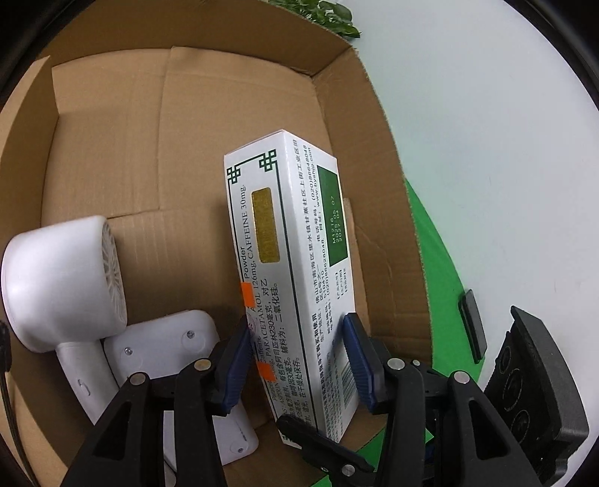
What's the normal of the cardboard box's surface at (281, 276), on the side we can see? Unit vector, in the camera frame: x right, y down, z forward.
(-0.40, 0.10, -0.91)
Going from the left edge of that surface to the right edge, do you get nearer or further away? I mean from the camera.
Nearer.
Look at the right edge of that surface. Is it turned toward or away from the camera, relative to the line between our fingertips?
Toward the camera.
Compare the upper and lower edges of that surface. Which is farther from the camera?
The lower edge.
